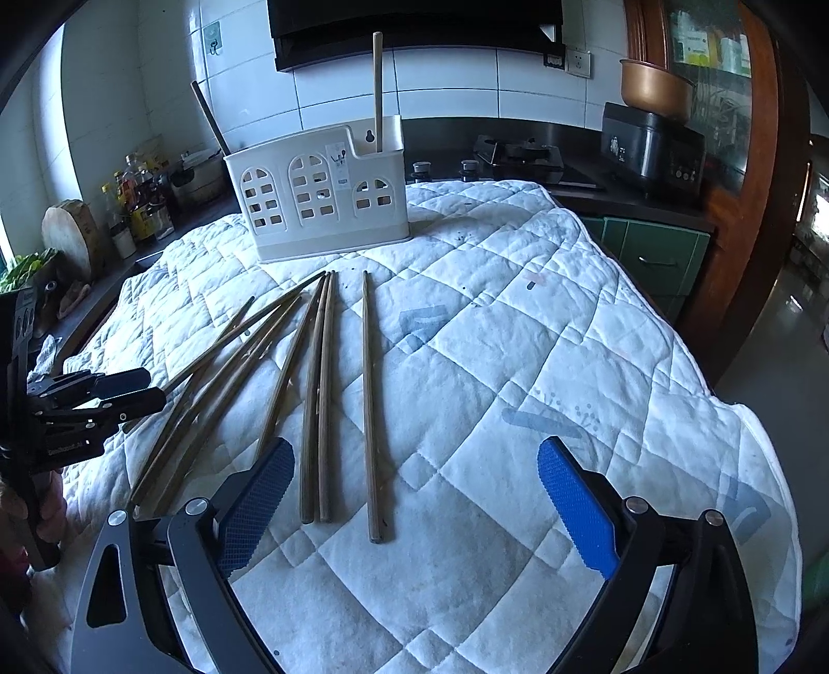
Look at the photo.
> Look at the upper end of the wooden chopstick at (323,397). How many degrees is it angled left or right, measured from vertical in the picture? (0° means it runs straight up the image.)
Right by 2 degrees.
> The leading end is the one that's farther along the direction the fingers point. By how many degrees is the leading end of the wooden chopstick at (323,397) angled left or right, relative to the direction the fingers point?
Left by 10 degrees.
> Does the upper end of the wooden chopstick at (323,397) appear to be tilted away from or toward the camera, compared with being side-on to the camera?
Away.
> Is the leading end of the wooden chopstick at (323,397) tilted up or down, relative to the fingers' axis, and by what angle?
Up by 29 degrees.
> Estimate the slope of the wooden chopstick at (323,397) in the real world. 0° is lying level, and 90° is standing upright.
0 degrees.
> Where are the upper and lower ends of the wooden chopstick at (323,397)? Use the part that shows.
(332,271) and (325,521)
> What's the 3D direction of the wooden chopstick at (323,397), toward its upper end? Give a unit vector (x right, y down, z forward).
(-0.16, -0.65, 0.74)
